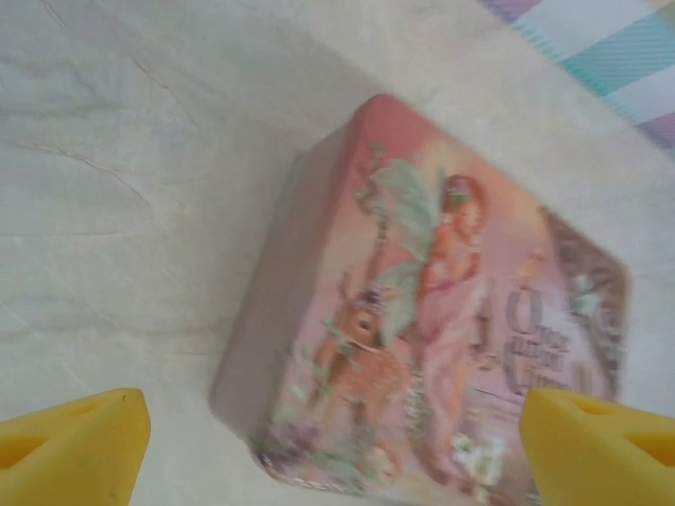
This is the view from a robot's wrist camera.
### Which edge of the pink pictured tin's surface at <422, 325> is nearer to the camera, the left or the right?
left

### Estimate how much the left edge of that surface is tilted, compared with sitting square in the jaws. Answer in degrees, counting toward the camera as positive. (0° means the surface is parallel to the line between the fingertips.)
30

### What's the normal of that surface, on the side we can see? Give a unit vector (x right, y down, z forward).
(0.51, -0.11, -0.85)

